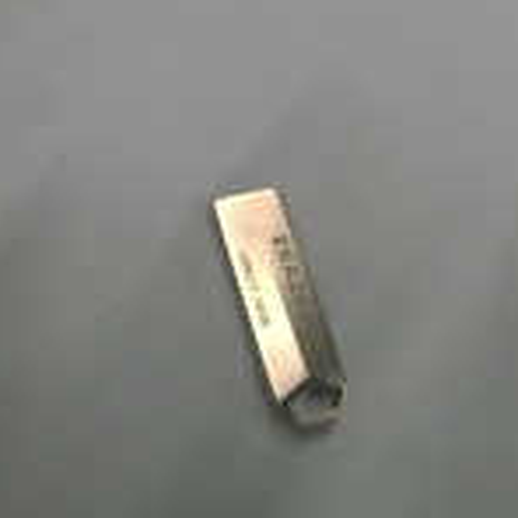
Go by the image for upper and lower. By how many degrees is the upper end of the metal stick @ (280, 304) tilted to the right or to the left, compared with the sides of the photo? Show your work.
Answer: Ends: upper (239, 191); lower (325, 427)
Result: 20° left
